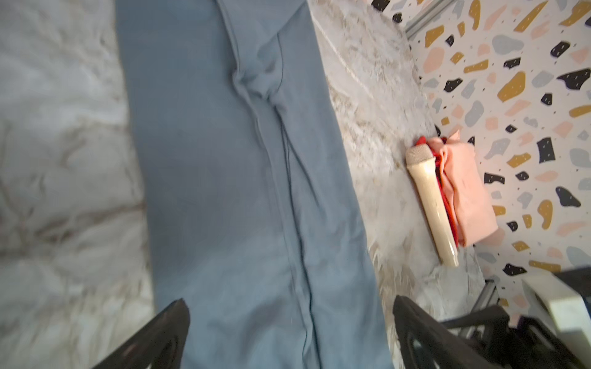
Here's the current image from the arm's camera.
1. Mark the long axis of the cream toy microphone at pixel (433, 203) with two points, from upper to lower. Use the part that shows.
(415, 146) and (453, 267)
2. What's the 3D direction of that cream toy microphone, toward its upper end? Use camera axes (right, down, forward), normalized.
x=-0.34, y=-0.94, z=-0.01
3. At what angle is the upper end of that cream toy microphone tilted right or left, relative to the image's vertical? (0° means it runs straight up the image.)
18 degrees left
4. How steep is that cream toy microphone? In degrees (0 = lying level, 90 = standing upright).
3 degrees
